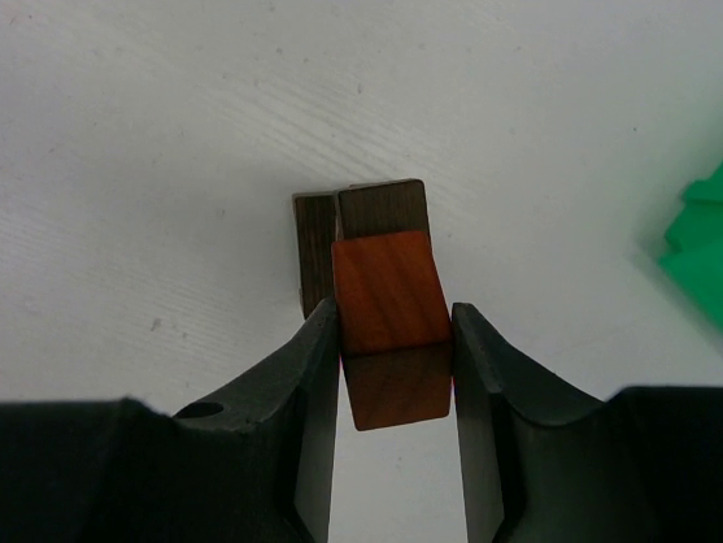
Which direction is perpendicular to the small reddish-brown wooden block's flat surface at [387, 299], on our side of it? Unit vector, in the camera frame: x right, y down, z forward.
x=-0.02, y=-0.47, z=-0.88
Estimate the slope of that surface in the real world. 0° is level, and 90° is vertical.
40°
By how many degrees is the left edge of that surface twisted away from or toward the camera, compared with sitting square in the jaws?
3° toward the camera
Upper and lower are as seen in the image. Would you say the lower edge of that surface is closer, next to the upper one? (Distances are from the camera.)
Yes
